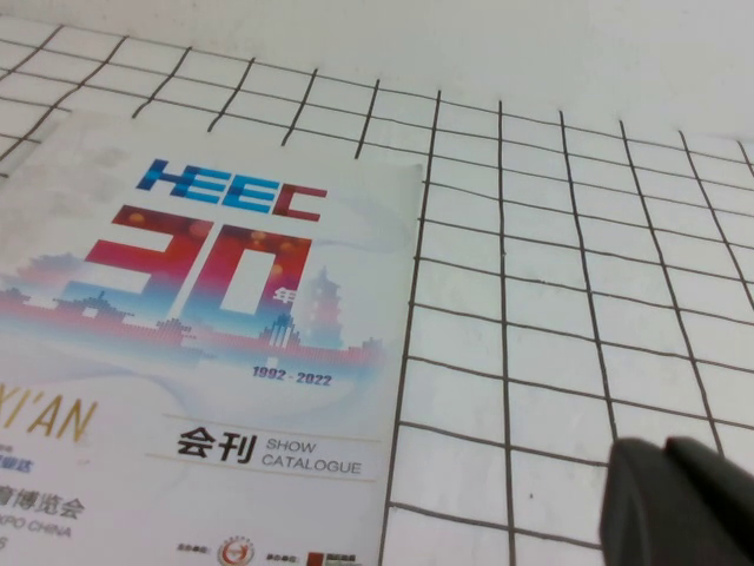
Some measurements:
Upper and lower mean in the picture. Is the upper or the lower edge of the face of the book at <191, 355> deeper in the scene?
upper
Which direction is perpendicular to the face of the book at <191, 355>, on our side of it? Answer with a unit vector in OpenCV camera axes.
[0.15, -0.76, -0.63]
